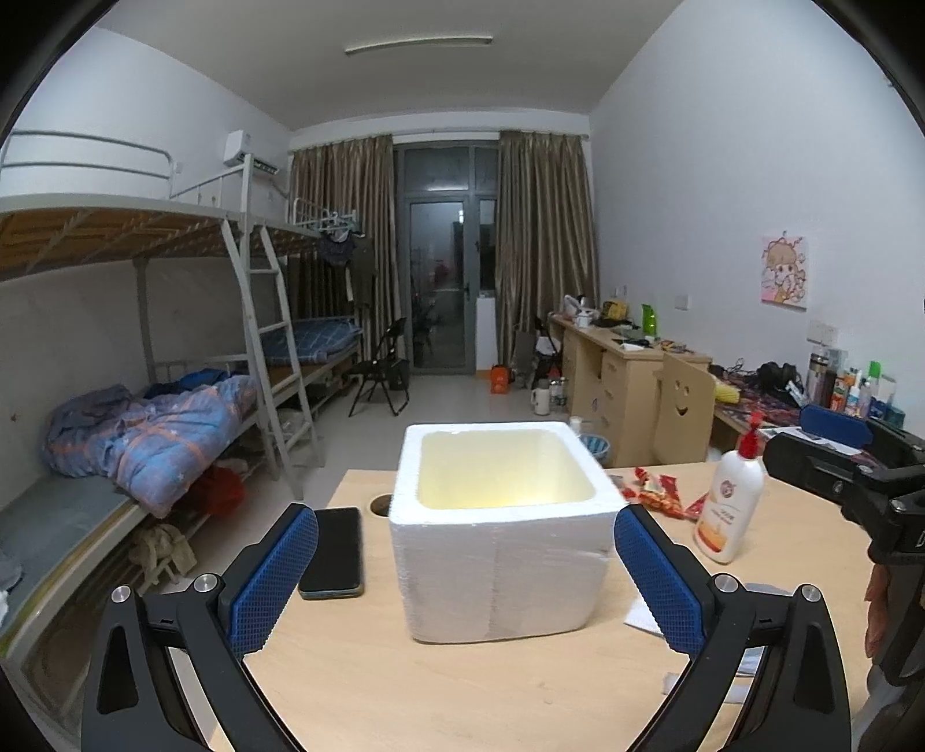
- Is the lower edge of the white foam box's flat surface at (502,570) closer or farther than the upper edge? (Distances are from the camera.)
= farther
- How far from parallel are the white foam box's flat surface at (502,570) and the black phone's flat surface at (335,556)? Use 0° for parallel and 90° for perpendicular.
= 90°
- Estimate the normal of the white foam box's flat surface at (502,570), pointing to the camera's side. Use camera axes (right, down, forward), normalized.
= (0.06, 0.27, -0.96)
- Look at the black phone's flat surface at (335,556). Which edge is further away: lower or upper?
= upper
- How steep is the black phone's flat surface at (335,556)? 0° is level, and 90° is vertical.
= 0°
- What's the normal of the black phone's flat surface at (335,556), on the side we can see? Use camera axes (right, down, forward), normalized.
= (0.00, -0.96, -0.27)
